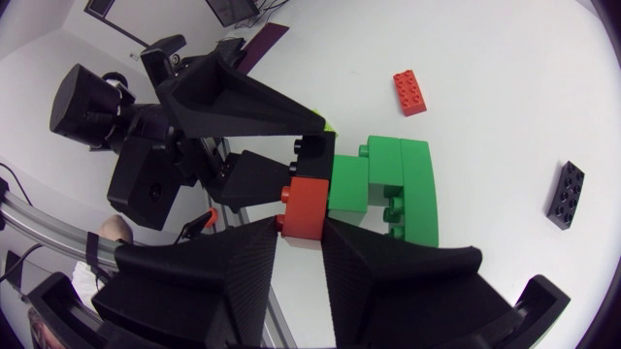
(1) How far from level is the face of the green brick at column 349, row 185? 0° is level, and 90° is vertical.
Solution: 30 degrees
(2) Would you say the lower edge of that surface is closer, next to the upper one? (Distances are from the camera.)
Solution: yes
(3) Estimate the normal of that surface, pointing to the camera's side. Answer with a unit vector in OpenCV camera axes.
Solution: (-0.11, -0.47, -0.88)
